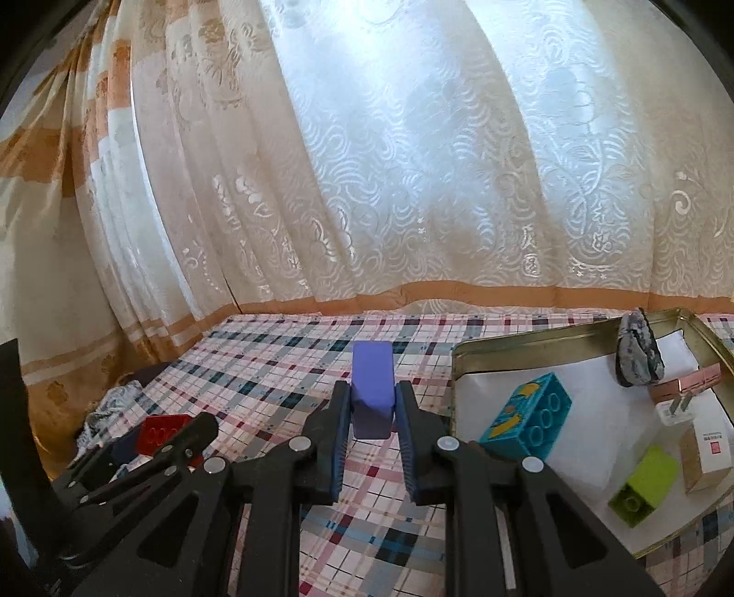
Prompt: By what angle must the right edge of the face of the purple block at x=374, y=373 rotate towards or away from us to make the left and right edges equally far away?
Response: turn it 1 degree away from us

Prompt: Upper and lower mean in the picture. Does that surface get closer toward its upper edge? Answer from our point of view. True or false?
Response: false

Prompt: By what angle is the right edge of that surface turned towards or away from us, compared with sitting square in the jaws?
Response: 2 degrees towards us

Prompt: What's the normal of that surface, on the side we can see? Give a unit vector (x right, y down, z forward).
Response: x=-0.03, y=-0.82, z=-0.58

